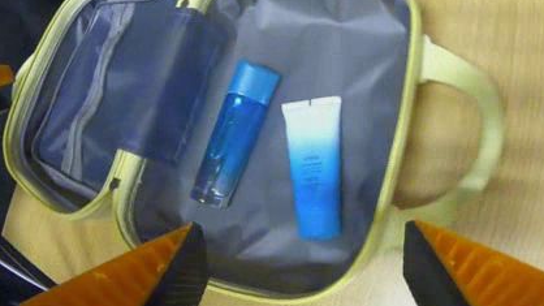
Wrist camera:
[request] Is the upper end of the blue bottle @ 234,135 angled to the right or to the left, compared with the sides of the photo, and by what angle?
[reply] 20° to the right
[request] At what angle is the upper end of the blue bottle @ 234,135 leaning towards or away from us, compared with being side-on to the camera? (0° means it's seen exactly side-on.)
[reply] 7° away from us
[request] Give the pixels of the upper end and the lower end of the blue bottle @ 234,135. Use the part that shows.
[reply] 259,65 and 209,204
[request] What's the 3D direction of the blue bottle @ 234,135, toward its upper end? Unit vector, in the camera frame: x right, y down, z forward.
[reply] [0.28, -0.95, 0.09]
